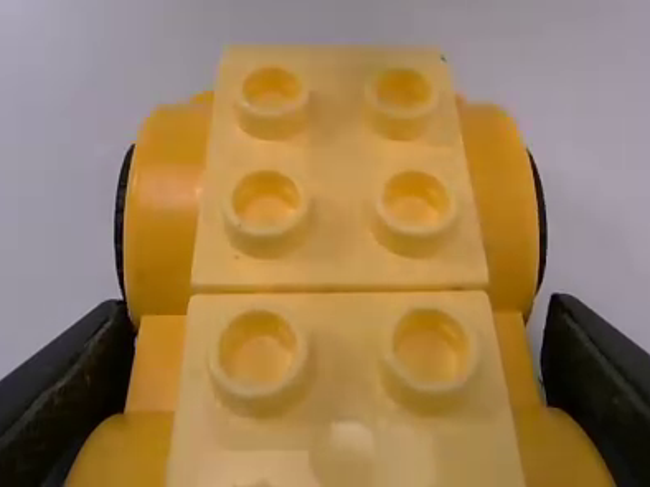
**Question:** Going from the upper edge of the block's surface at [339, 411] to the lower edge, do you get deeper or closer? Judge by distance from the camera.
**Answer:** closer

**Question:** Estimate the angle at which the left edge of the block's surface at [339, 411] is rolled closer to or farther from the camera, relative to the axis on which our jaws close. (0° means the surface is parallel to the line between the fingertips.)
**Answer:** 1° closer

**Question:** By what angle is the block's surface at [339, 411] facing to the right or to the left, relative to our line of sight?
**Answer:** 0°

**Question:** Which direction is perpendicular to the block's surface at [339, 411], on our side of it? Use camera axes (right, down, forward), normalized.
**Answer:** (-0.01, -0.53, -0.85)

